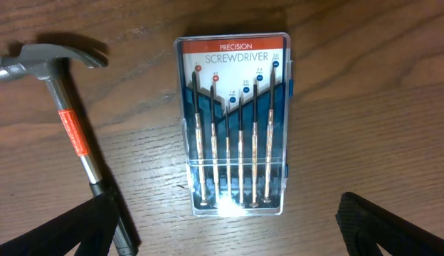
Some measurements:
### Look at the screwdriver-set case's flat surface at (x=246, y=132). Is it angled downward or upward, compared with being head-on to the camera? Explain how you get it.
Normal (right, down, forward): x=-0.05, y=0.29, z=-0.96
Result: down

